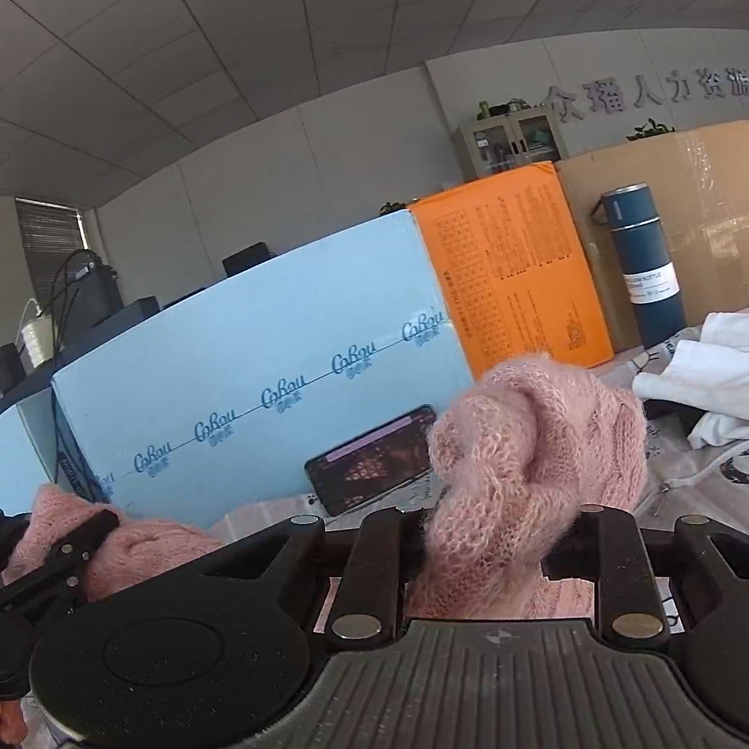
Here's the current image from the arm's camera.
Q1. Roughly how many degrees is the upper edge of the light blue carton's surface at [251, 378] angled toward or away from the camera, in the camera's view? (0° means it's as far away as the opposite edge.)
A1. Toward by 7°

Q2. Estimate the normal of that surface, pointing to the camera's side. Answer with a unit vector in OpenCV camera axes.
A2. [0.19, 0.11, -0.98]

